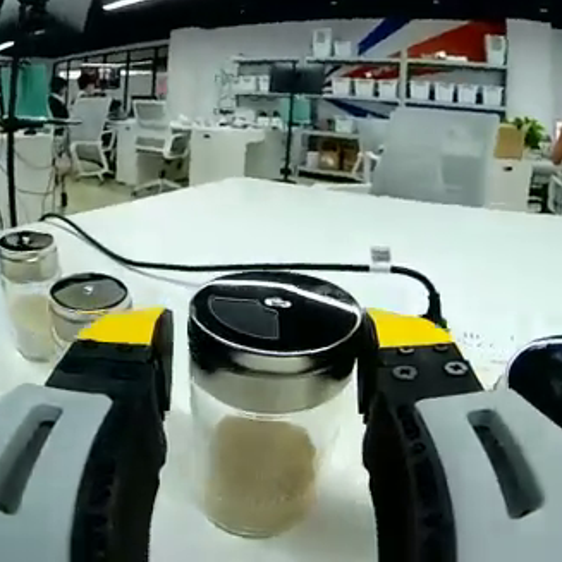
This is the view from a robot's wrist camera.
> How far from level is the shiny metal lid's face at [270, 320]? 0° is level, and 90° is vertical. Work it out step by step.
Normal (right, down, forward): (0.06, -0.88, -0.47)
Up: (0.07, -0.90, -0.43)
Result: 3°
